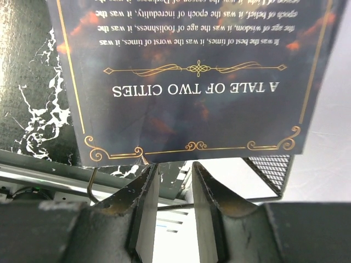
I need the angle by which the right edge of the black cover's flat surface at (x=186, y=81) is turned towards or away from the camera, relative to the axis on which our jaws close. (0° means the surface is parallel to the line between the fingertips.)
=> Away by 6°.
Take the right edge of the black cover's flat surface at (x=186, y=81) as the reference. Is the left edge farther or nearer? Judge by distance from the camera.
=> Nearer.
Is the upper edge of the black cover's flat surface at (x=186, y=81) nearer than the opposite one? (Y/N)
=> Y
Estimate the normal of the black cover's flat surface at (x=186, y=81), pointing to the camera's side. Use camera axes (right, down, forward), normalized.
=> (0.09, 0.38, -0.92)
